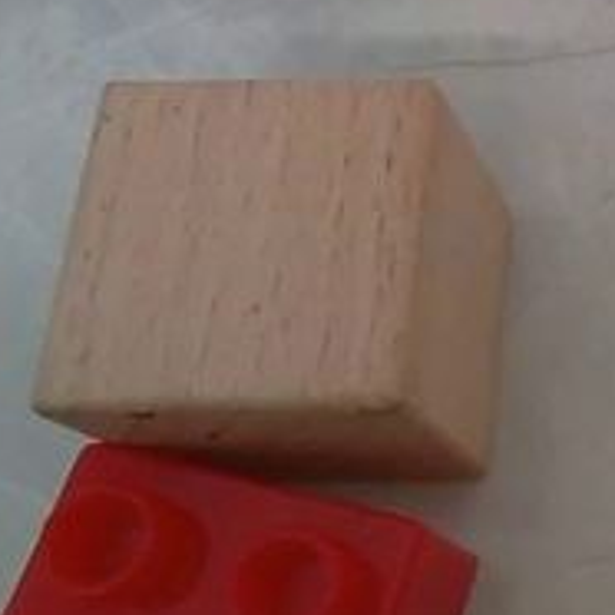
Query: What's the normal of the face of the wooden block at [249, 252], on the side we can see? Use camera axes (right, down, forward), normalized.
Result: x=-0.33, y=-0.32, z=-0.89
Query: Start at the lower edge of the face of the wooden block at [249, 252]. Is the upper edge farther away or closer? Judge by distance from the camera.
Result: Farther away
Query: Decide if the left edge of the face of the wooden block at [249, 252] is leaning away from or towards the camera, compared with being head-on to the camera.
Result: Away from the camera
